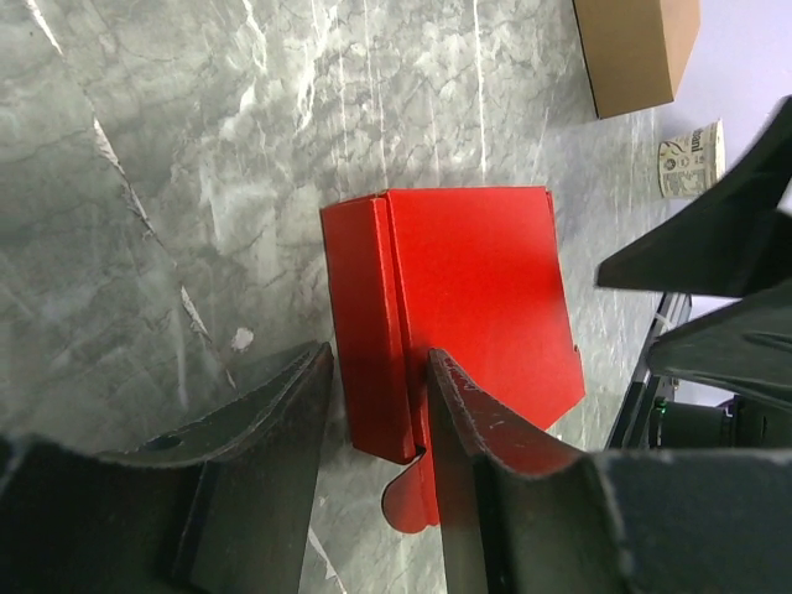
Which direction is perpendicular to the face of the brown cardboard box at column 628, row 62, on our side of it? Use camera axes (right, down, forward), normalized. x=-0.51, y=0.66, z=-0.56
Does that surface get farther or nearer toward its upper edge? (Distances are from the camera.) Nearer
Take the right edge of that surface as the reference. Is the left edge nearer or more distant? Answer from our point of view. More distant
